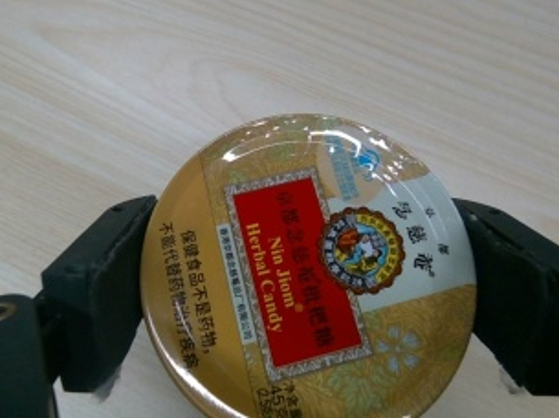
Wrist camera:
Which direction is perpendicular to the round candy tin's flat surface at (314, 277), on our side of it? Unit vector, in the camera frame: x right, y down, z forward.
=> x=0.07, y=-0.26, z=-0.96
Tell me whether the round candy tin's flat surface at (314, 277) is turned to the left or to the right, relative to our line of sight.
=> To the right.
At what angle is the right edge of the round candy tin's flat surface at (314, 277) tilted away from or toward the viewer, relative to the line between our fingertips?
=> 2 degrees away from the viewer.
